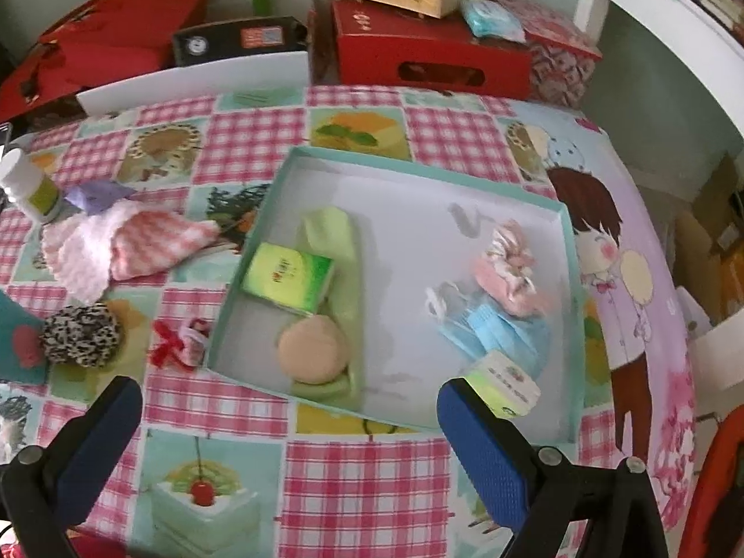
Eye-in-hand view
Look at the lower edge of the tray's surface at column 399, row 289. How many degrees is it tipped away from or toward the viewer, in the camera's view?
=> toward the viewer by 25 deg
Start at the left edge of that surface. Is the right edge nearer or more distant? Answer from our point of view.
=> more distant
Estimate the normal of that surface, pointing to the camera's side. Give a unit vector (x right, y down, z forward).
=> x=0.08, y=-0.45, z=-0.89
